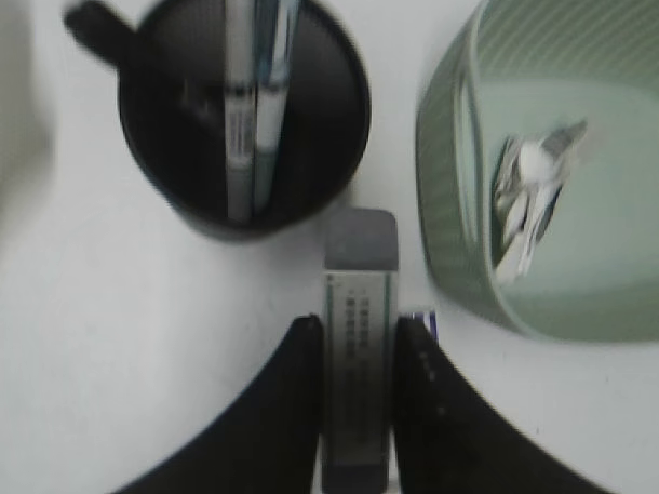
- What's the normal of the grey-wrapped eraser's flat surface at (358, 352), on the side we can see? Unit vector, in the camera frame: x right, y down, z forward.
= (0.04, 0.27, -0.96)
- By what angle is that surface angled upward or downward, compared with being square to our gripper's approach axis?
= Up by 9 degrees
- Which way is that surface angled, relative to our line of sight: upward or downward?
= Down
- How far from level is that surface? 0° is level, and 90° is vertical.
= 22 degrees
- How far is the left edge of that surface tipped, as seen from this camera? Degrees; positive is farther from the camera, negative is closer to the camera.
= -6
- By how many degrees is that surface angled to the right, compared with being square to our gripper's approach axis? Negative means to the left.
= 5
